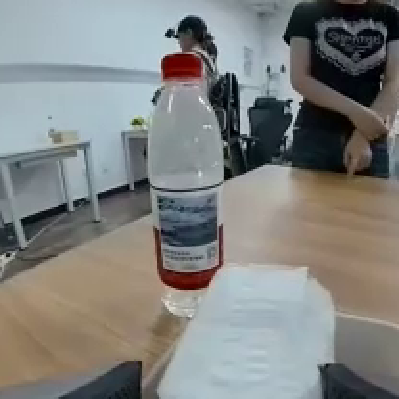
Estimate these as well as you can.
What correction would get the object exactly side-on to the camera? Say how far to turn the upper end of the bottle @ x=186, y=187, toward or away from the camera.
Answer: Turn it 9° away from the camera.
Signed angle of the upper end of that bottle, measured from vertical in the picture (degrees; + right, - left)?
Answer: -2
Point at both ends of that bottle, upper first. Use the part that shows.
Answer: x=182, y=52 and x=193, y=315
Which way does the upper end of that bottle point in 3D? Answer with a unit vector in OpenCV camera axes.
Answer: (-0.03, -0.99, -0.17)
